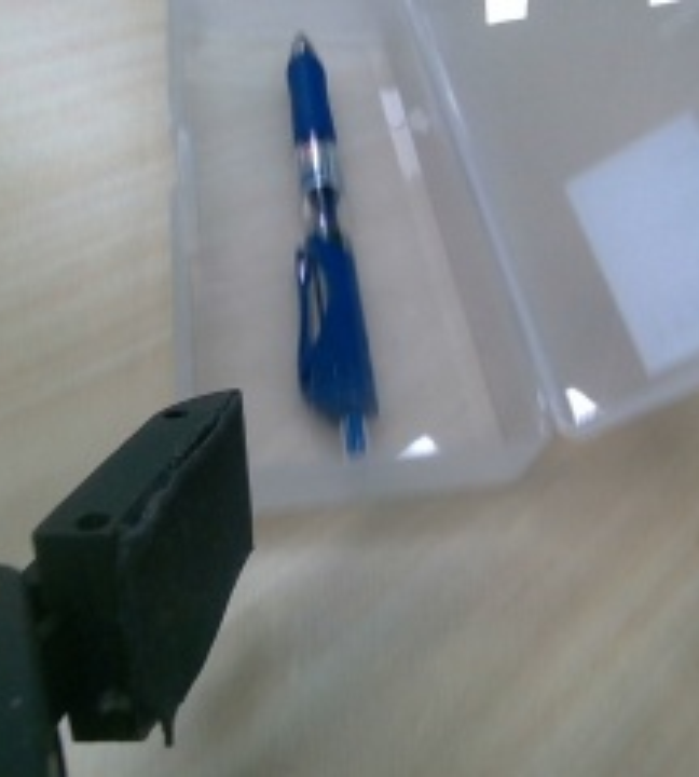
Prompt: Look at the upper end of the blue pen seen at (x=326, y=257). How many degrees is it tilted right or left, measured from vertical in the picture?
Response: 5° left.

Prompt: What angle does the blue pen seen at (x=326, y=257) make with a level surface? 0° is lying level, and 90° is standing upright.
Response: 1°.

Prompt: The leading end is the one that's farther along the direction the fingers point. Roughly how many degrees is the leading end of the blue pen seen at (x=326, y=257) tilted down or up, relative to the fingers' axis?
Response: 41° up.

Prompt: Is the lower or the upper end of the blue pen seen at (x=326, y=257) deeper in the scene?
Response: Upper.

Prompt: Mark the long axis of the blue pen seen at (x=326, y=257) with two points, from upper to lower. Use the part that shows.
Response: (x=306, y=36) and (x=345, y=456)

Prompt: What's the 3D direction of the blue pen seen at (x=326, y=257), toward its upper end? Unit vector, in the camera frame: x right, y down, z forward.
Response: x=-0.09, y=-0.84, z=0.53

